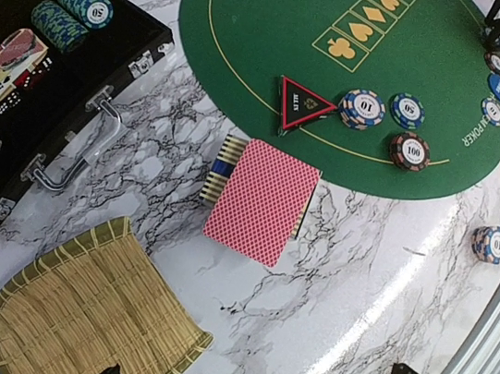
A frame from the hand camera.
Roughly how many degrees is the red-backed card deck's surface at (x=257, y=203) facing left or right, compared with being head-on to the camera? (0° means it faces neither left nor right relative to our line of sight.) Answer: right by 3°
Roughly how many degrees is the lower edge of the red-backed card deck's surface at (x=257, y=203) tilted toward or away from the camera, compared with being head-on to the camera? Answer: toward the camera by 11°
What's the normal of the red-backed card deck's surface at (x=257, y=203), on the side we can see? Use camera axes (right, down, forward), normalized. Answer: [0.03, -0.24, -0.97]
